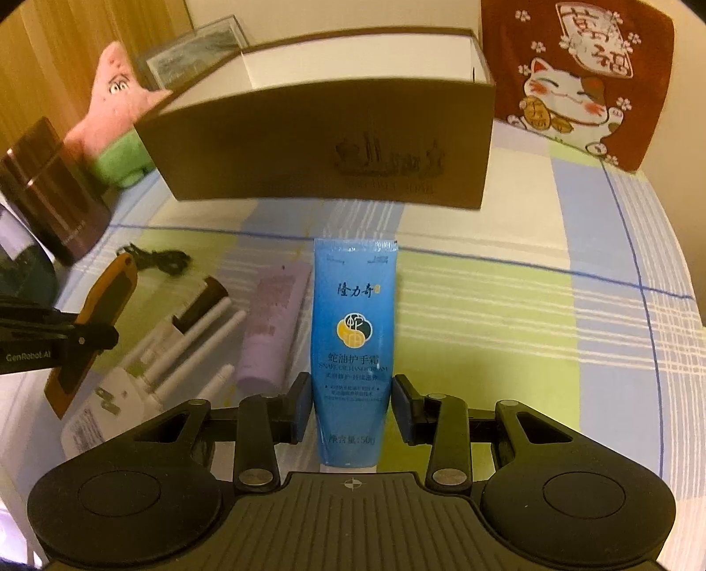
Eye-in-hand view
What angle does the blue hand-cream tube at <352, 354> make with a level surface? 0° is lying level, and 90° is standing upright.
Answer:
28°
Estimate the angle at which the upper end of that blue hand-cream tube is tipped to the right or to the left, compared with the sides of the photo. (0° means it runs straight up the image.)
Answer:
3° right
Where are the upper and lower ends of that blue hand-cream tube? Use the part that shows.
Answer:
<357, 239> and <347, 468>
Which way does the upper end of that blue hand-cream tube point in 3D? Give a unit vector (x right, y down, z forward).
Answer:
[0.05, -0.99, 0.13]
